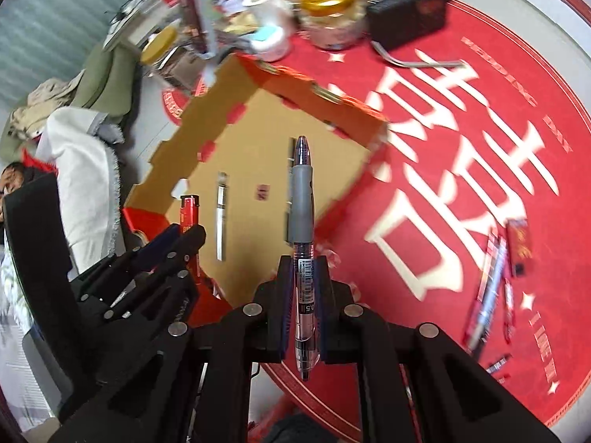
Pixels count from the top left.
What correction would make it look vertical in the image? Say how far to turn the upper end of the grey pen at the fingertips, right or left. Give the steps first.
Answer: Ends: upper (299, 136); lower (308, 380)
Result: turn it right by 2°
